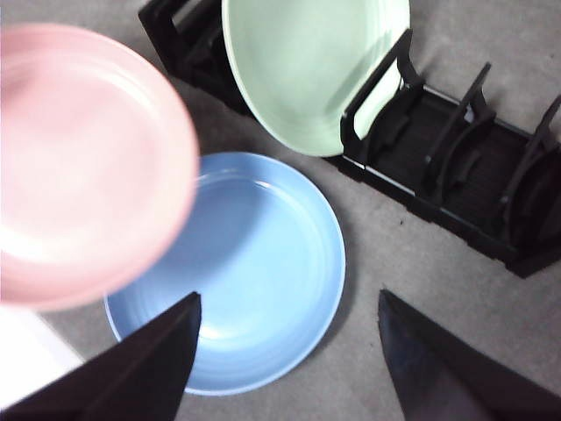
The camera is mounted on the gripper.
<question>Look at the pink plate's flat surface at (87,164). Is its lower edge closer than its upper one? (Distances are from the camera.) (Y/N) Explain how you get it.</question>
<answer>Normal (right, down, forward): (0.11, -0.11, -0.99)
Result: Y</answer>
